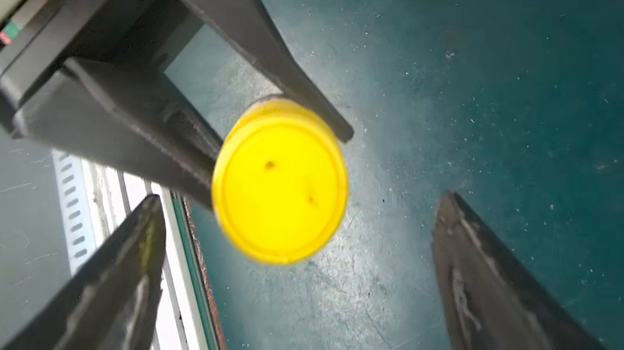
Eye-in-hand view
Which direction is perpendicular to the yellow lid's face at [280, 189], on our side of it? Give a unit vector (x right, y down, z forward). (0.09, 0.29, -0.95)
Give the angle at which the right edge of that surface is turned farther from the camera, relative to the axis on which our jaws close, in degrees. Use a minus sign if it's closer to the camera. 3
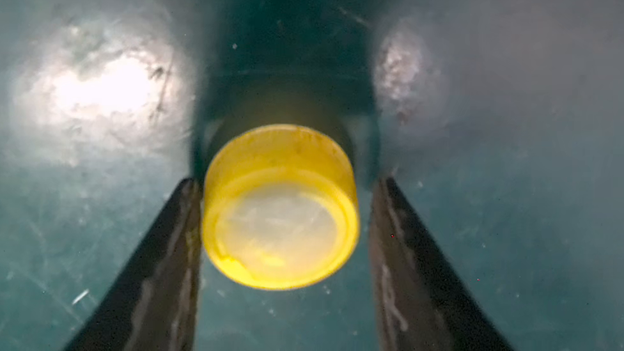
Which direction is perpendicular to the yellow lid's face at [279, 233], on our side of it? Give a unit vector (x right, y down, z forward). (0.05, 0.64, -0.77)
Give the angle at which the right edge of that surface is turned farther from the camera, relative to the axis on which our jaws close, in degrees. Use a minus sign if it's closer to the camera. 0
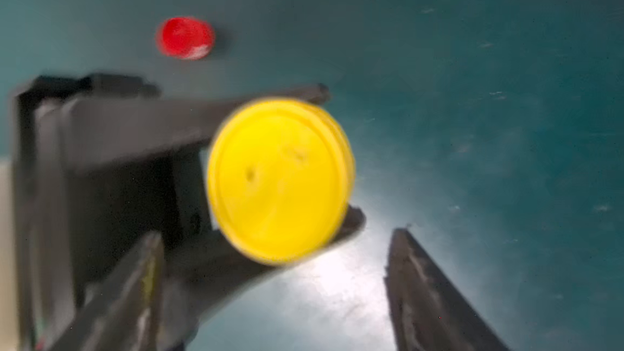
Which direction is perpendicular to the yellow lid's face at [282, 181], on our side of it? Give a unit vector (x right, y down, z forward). (-0.20, 0.09, -0.98)
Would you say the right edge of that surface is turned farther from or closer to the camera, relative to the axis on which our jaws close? Closer.
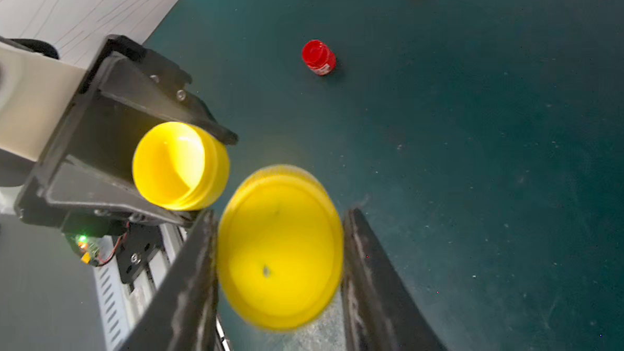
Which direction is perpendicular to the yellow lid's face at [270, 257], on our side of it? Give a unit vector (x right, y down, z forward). (0.01, 0.08, -1.00)
